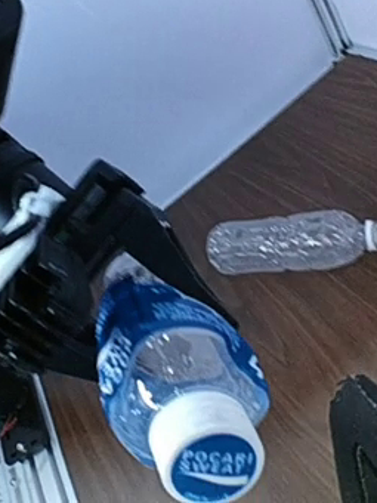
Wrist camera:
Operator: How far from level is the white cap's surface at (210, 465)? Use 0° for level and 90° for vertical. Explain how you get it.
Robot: Normal (right, down, forward): (0.17, -0.01, -0.99)
Up: (-0.47, -0.60, -0.65)
Result: 56 degrees
